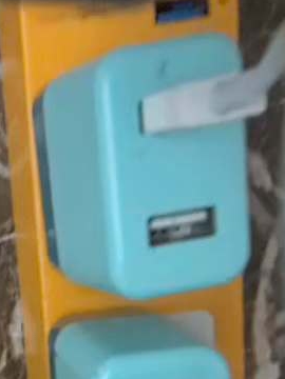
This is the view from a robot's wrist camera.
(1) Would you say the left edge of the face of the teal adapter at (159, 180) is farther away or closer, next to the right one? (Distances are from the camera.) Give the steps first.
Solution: Normal (right, down, forward): (0.33, 0.00, -0.95)
Result: closer
